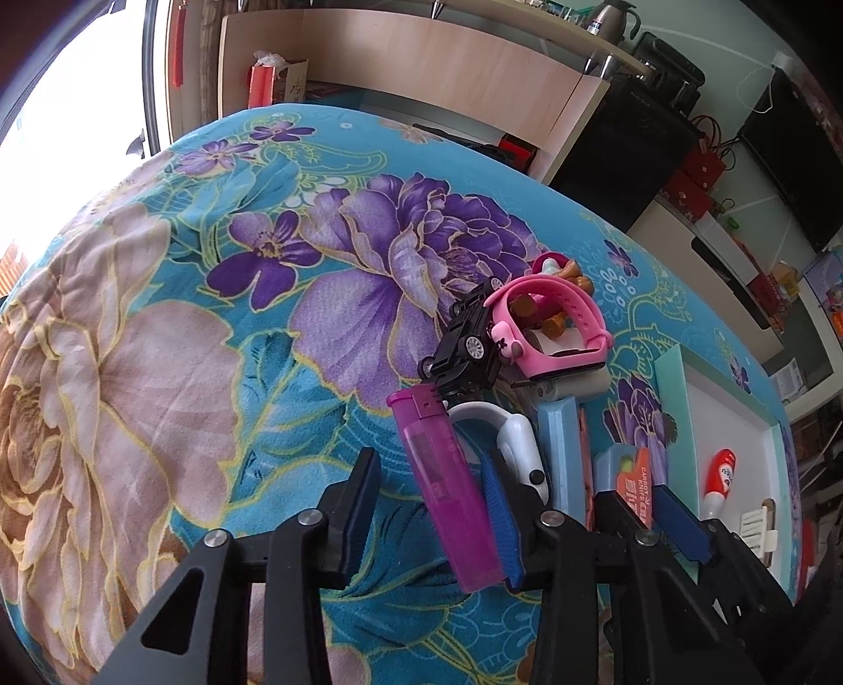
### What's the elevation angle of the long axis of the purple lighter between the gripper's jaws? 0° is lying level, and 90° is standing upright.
3 deg

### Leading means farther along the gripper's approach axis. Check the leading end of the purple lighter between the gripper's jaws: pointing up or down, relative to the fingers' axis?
up

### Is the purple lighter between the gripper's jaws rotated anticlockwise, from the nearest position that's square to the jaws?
yes

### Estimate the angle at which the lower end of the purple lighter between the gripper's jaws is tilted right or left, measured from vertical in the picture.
20 deg right

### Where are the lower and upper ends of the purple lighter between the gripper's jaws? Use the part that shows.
(486, 588) and (411, 386)

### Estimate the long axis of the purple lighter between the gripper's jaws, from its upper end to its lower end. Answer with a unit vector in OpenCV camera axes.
x=0.32, y=0.81, z=-0.48

